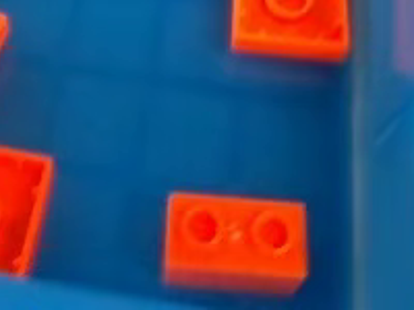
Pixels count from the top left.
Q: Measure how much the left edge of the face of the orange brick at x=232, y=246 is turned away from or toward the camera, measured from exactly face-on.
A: 7° toward
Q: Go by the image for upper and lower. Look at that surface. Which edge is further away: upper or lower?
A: Upper
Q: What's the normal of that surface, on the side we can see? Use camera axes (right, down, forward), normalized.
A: [0.09, -0.31, -0.95]
